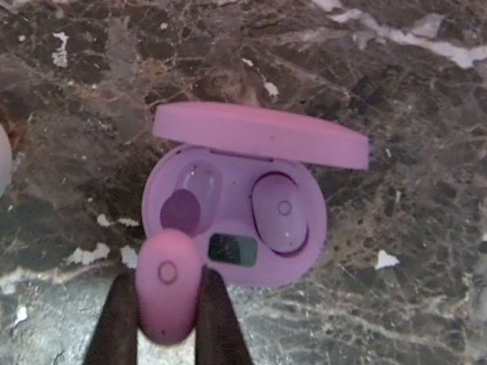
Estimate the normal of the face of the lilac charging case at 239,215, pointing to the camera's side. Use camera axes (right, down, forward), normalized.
[0.23, 0.15, -0.96]
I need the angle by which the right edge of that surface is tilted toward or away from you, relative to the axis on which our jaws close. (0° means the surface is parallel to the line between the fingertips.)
Away from me by 1 deg
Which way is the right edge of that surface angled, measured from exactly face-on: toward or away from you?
Away from me
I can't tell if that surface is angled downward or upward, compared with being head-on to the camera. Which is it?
Downward
